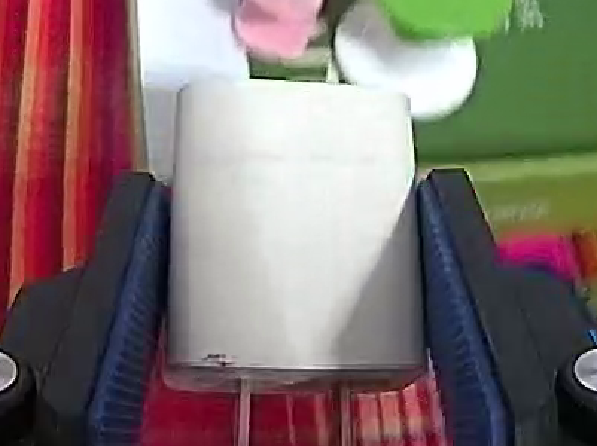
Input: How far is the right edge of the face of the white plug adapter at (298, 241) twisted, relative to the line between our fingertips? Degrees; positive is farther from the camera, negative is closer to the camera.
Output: 5
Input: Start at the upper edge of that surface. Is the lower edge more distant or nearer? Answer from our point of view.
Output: nearer
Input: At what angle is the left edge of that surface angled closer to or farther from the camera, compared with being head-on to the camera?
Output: closer to the camera by 7°
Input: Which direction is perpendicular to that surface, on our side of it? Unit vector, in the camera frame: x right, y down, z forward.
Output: x=0.12, y=-0.20, z=-0.97
